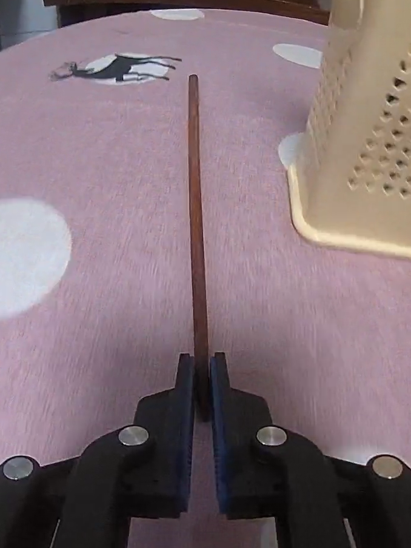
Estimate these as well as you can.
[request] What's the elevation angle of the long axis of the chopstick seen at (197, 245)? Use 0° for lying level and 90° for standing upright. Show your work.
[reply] Ends: lower (203, 417); upper (191, 74)
Axis, upper to lower (right, down, forward): (0.04, 0.82, -0.57)
Up: (0.09, -0.58, -0.81)
Result: 0°.
